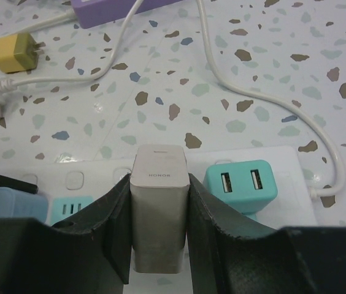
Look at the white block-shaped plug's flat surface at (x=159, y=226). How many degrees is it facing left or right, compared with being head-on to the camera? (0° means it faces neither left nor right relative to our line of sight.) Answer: Right by 1 deg.
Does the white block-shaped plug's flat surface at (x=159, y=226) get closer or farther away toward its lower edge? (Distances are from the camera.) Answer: Farther away.
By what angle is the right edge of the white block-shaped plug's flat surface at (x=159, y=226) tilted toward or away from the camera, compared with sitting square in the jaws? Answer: Away by 2 deg.
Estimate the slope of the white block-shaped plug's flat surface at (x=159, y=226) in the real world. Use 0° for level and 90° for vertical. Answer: 48 deg.
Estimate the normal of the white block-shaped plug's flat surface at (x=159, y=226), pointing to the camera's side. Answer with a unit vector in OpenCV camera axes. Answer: [0.07, 0.37, -0.93]
